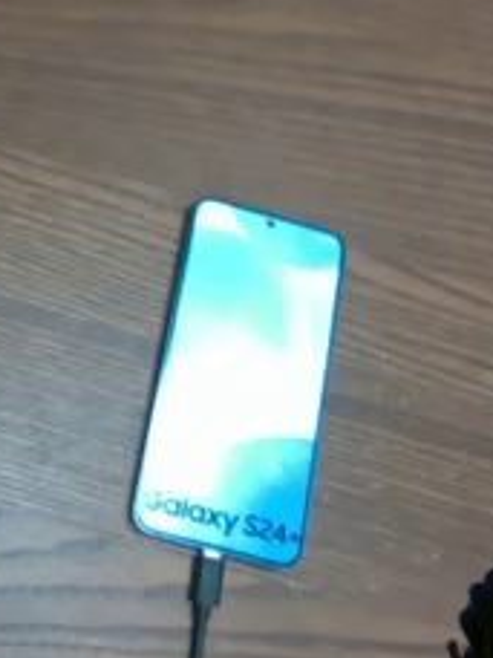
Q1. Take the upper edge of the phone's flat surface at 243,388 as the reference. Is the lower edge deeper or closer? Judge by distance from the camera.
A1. Closer

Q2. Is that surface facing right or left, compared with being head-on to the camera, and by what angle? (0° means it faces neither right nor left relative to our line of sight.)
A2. Right by 20°

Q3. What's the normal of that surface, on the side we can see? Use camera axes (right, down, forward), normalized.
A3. [0.34, -0.24, -0.91]

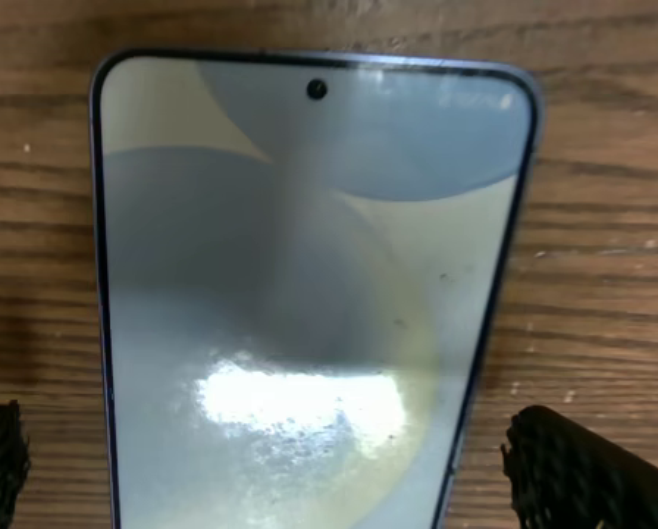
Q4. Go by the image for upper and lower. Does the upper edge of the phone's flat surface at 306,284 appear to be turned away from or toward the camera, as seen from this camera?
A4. Toward

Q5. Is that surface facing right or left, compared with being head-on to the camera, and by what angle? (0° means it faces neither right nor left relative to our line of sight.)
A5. Right by 6°

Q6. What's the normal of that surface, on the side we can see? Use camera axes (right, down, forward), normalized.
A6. [0.14, 0.33, -0.93]

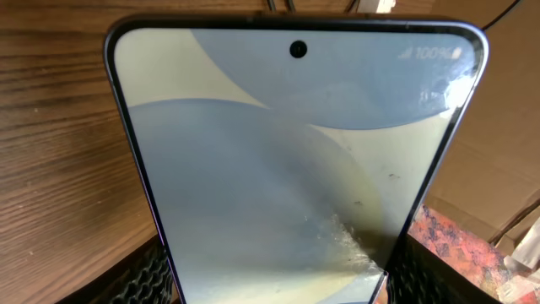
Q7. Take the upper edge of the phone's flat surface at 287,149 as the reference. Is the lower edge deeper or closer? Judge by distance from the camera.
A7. Deeper

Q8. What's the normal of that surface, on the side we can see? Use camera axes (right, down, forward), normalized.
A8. [0.00, 0.53, -0.85]

